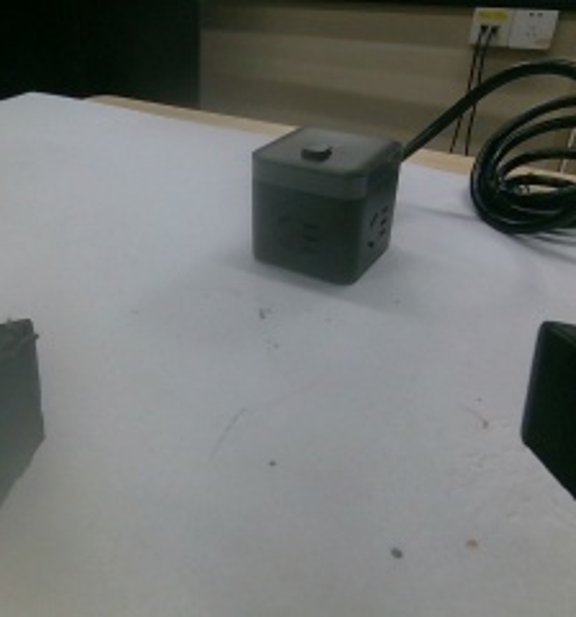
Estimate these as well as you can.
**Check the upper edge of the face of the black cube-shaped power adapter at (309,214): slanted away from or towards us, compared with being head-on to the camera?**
Towards.

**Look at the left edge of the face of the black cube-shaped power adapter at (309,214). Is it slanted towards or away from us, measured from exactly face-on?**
Away.

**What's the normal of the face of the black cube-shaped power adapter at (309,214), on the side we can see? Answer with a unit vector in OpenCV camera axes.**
x=-0.47, y=0.47, z=-0.75

